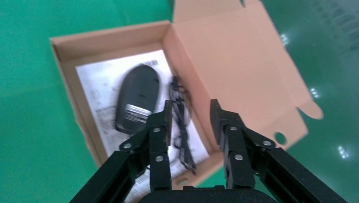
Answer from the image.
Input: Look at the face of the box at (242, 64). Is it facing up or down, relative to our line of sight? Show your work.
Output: Normal (right, down, forward): (0.32, -0.25, -0.91)
Result: up
